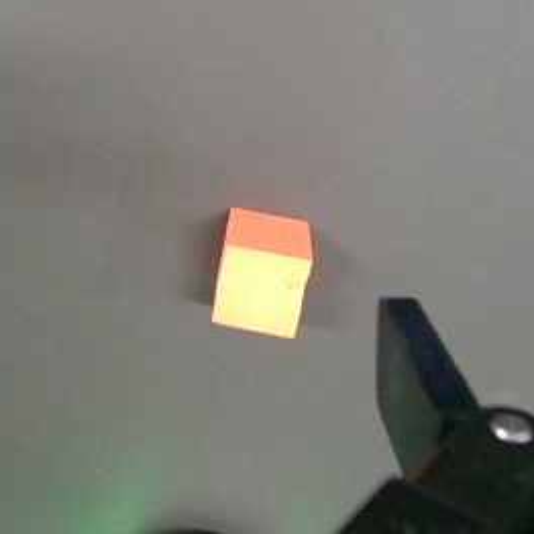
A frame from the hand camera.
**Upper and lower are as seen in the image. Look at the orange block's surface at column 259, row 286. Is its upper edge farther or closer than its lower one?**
Closer.

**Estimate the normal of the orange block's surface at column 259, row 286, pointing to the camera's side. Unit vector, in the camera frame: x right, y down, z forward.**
[-0.02, 0.48, -0.88]

